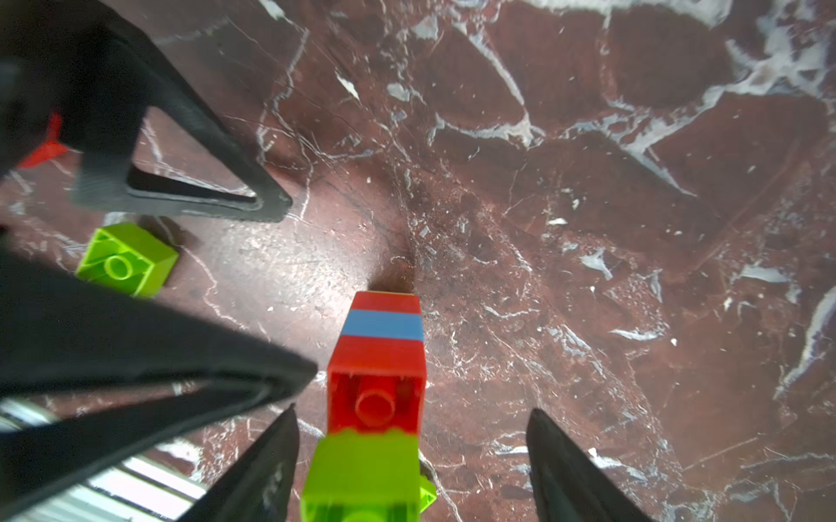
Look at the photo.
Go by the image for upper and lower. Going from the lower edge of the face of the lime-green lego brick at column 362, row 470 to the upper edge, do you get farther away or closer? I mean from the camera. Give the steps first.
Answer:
Normal (right, down, forward): [0.05, -0.92, -0.39]
Result: farther away
